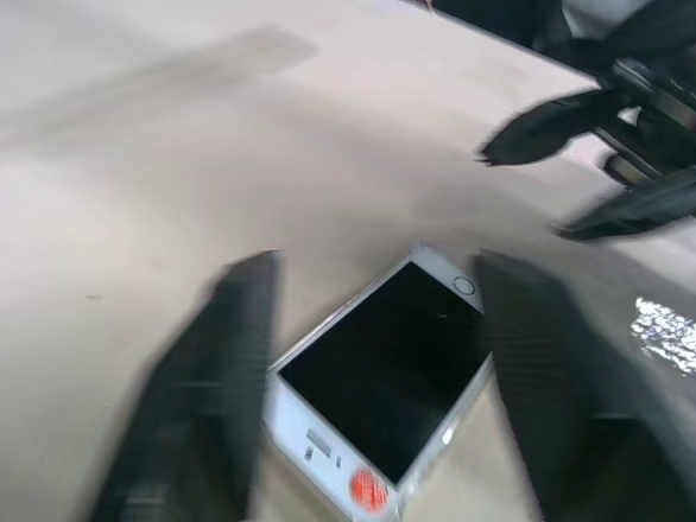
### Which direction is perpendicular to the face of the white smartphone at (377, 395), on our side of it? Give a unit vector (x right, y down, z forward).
x=0.24, y=-0.70, z=-0.67

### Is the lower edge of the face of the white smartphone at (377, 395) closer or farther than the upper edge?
Closer.

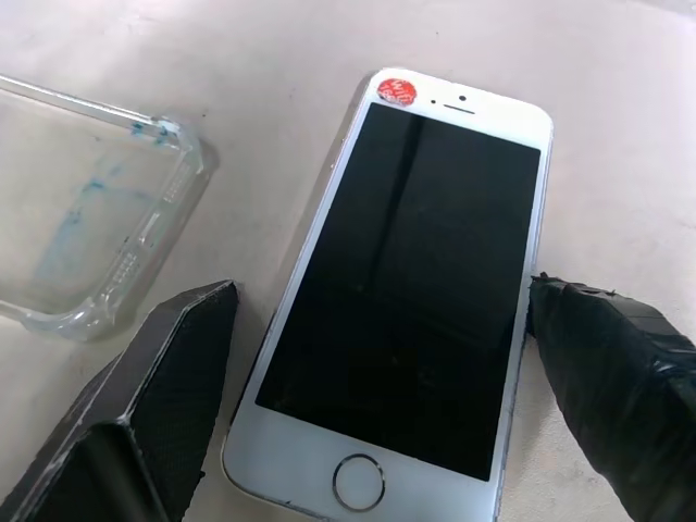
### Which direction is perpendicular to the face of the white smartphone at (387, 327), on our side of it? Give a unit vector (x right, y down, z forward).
x=0.08, y=-0.42, z=-0.90

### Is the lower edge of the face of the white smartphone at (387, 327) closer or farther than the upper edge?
Closer.

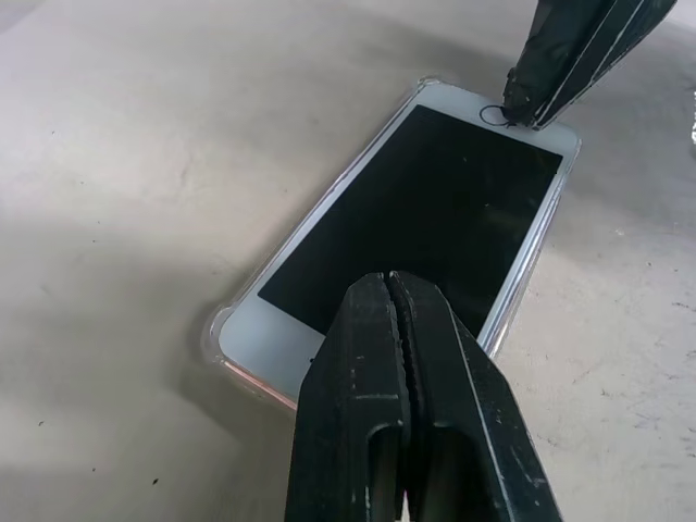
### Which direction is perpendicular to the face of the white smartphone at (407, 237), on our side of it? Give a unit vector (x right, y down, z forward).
x=0.04, y=-0.53, z=-0.84

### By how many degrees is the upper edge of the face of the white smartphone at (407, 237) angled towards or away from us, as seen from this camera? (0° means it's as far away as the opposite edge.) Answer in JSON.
{"direction": "away", "degrees": 36}

